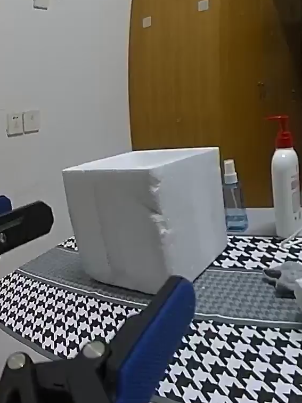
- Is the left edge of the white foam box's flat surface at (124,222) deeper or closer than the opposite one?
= deeper
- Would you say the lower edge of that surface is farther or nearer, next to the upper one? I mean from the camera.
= farther
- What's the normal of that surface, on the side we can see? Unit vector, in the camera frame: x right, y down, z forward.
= x=-0.59, y=0.28, z=-0.76
